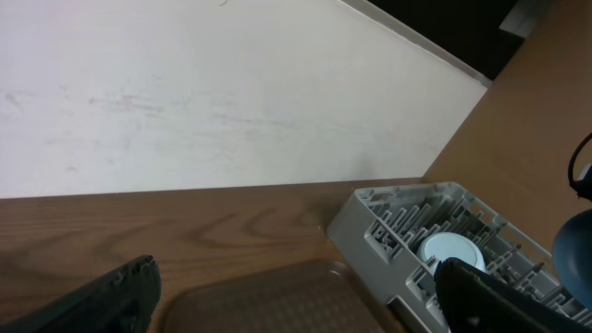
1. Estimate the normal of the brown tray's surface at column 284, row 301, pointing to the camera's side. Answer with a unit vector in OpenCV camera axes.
(0.41, -0.79, -0.45)
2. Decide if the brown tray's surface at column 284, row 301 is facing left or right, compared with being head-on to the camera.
Right.
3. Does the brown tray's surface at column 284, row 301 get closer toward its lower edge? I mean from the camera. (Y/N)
Y
